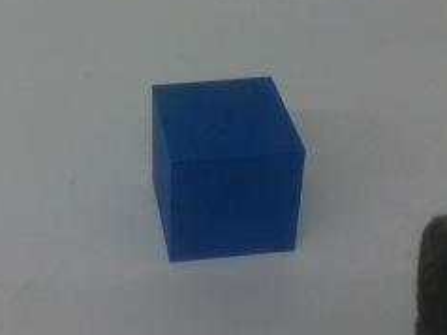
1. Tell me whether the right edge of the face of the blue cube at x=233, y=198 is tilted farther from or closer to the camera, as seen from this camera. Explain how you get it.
Normal (right, down, forward): [0.18, 0.67, -0.72]
Result: Farther
